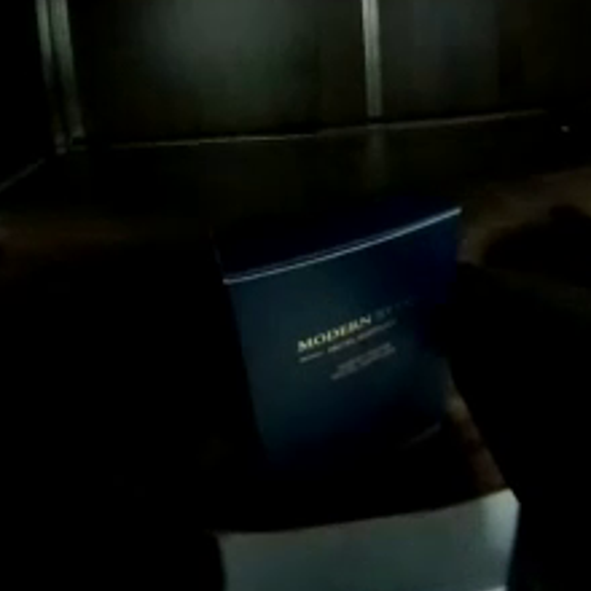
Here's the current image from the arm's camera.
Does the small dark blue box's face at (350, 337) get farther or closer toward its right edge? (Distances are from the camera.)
farther

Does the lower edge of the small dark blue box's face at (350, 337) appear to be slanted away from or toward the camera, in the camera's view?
away

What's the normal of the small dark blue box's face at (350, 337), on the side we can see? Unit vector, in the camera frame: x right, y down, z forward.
x=0.34, y=0.58, z=-0.74

